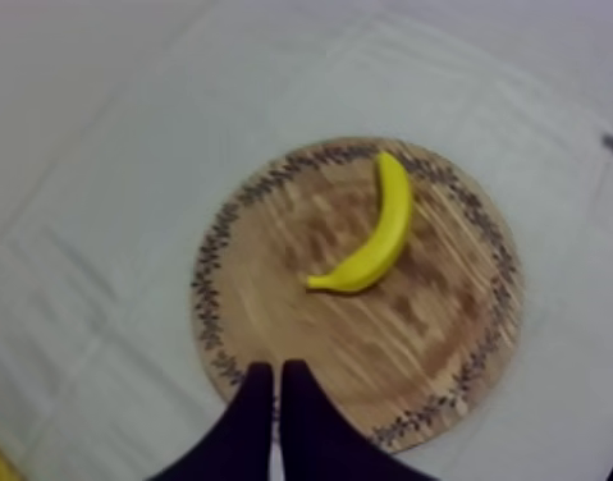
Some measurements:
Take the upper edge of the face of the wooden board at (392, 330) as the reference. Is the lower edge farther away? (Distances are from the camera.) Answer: no
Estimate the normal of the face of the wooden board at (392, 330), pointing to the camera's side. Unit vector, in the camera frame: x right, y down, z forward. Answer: x=-0.15, y=-0.35, z=-0.93
